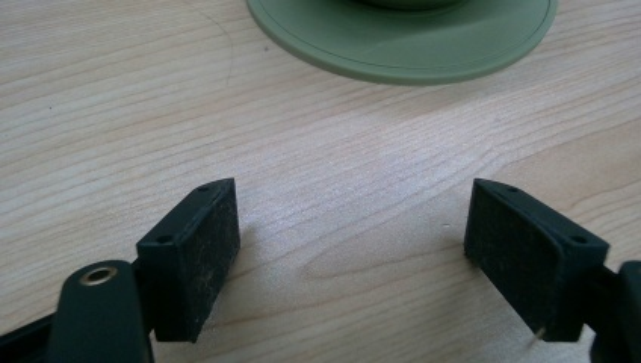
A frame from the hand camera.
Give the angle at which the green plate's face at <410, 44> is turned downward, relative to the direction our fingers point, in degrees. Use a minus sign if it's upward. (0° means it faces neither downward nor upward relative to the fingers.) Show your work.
Normal (right, down, forward): x=0.00, y=-0.46, z=-0.89
Fingers: x=0.00, y=-0.30, z=0.95
Result: -45
